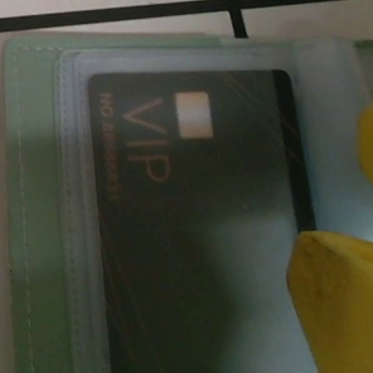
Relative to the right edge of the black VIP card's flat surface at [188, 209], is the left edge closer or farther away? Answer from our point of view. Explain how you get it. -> Normal (right, down, forward): x=0.42, y=-0.01, z=-0.91
Result: closer
